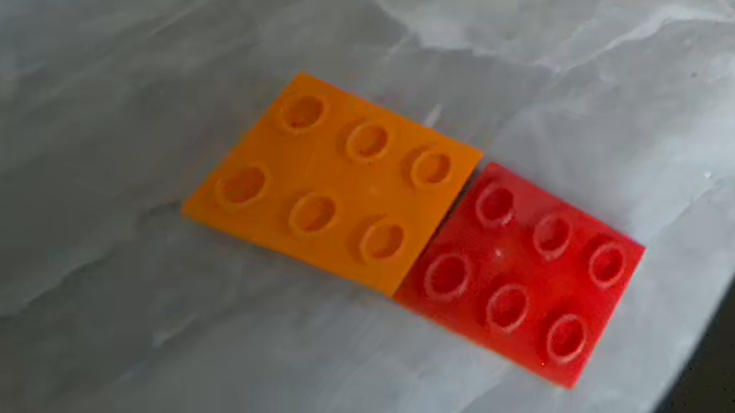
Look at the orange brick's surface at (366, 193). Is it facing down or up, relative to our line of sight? Up.
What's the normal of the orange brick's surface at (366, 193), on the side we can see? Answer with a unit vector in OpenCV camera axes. [-0.06, -0.16, -0.98]
